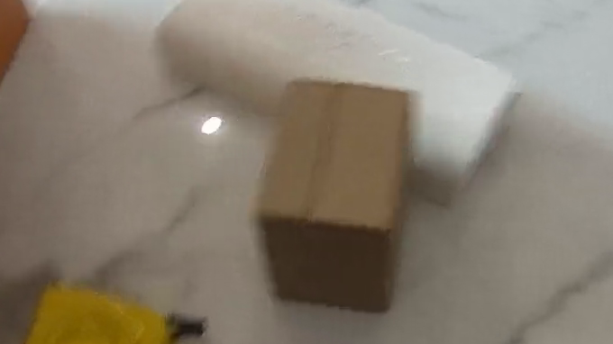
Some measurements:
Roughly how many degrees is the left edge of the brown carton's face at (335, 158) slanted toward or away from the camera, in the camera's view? away by 3°
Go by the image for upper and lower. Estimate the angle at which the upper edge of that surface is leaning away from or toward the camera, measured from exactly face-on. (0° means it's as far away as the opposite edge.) away by 37°
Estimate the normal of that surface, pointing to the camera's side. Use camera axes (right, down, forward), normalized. x=-0.07, y=-0.59, z=-0.81
